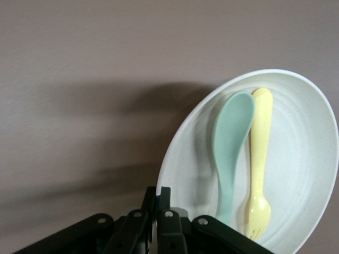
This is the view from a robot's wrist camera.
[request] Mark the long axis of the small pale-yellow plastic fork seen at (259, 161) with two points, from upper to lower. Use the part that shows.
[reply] (262, 88) and (256, 240)
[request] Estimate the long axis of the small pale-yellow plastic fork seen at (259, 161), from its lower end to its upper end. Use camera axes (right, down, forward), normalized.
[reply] [-0.08, -0.97, -0.25]
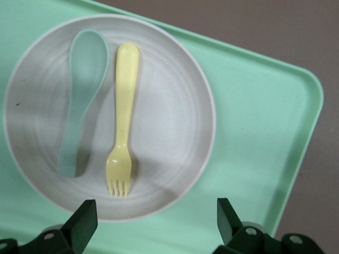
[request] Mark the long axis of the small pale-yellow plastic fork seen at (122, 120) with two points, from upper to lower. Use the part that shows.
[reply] (128, 43) and (117, 196)
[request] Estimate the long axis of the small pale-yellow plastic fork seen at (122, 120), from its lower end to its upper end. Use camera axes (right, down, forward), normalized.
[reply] [0.11, -0.98, -0.16]
